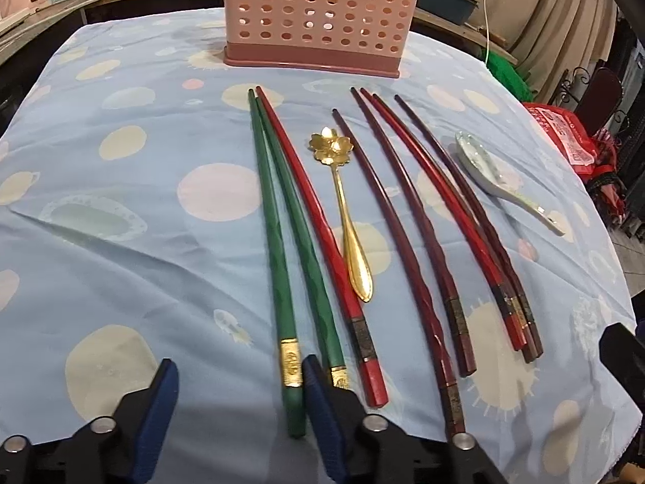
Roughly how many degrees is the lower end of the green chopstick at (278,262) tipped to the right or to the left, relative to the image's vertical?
8 degrees right.
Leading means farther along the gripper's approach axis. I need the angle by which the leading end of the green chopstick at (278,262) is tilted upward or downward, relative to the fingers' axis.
48 degrees up.
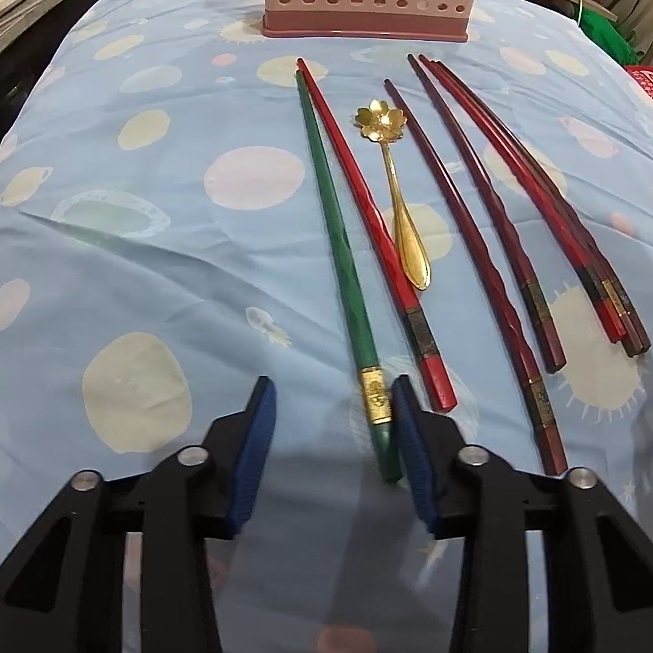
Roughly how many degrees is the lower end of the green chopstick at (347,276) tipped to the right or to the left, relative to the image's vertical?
13 degrees right.
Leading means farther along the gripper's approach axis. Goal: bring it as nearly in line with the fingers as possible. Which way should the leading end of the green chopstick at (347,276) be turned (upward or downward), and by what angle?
Turn it 46 degrees down.
